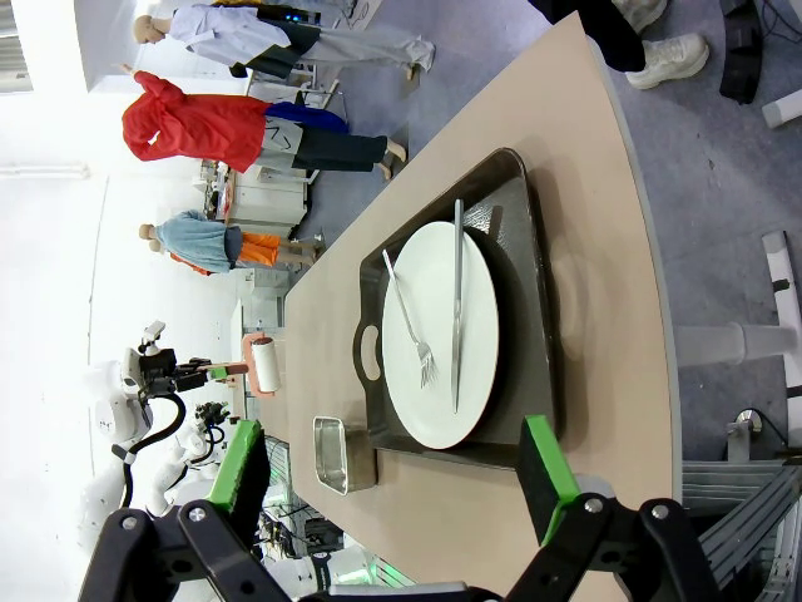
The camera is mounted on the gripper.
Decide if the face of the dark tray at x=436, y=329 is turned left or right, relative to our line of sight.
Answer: left
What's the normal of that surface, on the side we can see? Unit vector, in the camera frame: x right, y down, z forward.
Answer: (-0.86, -0.06, -0.51)
